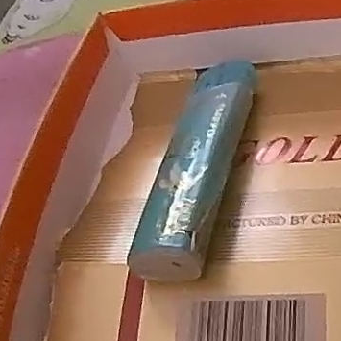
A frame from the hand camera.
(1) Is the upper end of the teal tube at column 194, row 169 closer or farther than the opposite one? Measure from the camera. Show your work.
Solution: Ends: upper column 236, row 57; lower column 160, row 284
Axis, lower to upper (right, down, forward): x=0.29, y=-0.73, z=0.62
Result: Farther.
